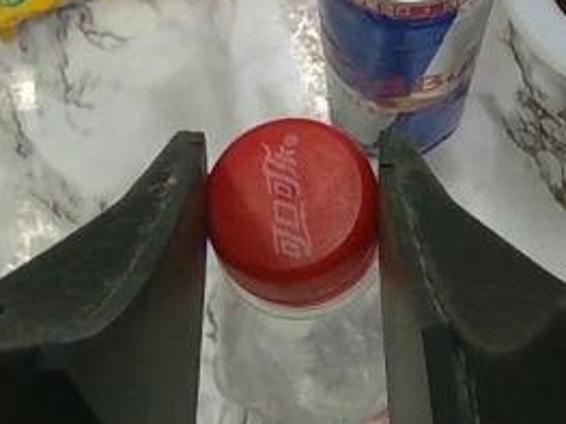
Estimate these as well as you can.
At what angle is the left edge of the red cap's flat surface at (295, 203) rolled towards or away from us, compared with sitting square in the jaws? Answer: 3 deg away
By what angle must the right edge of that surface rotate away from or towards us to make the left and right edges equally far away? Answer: turn it 6 deg away from us
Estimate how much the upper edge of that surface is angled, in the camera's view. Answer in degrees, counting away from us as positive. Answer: 20
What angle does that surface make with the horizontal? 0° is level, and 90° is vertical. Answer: 5 deg
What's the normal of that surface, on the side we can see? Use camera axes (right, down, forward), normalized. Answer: [-0.11, -0.33, -0.94]
